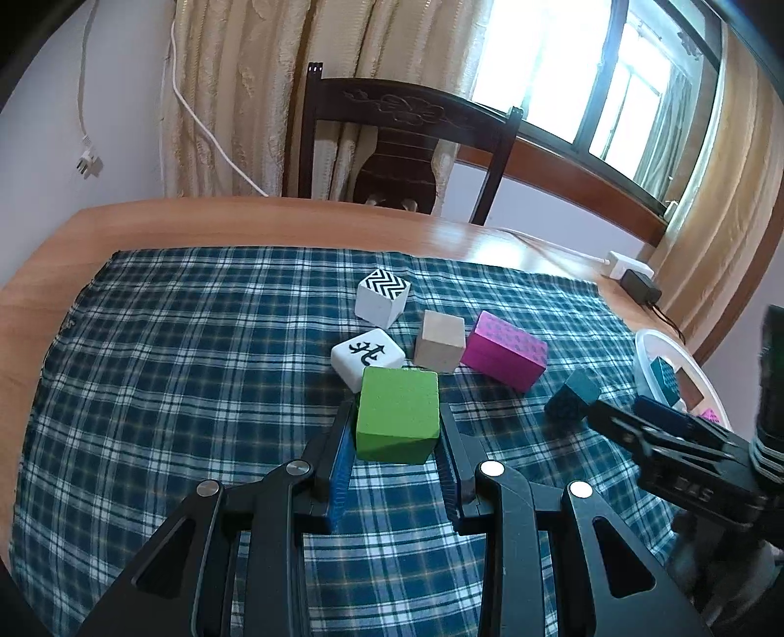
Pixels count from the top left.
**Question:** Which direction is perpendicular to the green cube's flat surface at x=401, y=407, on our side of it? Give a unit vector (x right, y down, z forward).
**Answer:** x=0.08, y=-0.70, z=-0.71

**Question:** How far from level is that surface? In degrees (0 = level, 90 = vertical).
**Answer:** 9 deg

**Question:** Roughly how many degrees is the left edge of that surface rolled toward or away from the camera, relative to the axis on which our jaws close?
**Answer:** 4 deg toward

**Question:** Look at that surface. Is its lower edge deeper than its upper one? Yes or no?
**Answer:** No

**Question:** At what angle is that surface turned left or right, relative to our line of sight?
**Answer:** 7 deg right

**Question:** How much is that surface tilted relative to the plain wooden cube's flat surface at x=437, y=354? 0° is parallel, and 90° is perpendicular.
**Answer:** 86 deg

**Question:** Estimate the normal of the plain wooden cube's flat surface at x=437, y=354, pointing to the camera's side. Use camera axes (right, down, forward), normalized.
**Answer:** x=-0.13, y=0.65, z=-0.75

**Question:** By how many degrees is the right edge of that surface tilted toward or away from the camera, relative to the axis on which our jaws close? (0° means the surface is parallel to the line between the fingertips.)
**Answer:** 7 deg toward

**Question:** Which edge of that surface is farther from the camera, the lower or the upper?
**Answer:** Lower

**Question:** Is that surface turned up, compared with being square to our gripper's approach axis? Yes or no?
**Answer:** No

